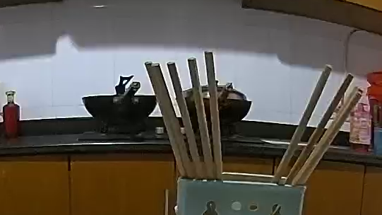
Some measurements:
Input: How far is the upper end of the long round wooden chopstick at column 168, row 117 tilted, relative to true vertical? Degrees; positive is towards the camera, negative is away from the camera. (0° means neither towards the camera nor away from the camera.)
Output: 24
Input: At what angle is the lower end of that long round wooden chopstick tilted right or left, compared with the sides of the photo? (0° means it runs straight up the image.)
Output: right by 16 degrees
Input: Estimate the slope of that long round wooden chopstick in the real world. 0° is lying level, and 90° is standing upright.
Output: 62 degrees
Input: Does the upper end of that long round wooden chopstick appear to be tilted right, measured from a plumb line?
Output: no
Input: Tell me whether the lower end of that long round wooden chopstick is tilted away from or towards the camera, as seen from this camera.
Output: away
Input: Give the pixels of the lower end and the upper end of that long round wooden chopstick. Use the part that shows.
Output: column 184, row 174 and column 152, row 60
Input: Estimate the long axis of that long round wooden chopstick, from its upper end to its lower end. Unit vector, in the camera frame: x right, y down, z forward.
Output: x=0.21, y=0.91, z=0.36
